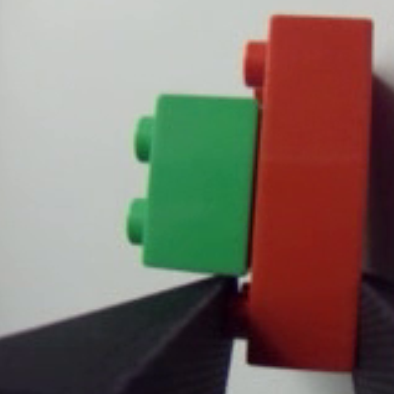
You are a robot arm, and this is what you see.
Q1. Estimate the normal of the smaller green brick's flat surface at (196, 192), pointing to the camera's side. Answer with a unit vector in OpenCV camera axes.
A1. (-0.30, -0.04, -0.95)

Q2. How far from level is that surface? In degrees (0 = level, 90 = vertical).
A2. 42°.

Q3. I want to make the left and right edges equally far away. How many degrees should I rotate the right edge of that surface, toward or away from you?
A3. Turn it 17° away from me.

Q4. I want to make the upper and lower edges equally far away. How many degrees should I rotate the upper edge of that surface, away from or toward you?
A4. Turn it 3° toward me.

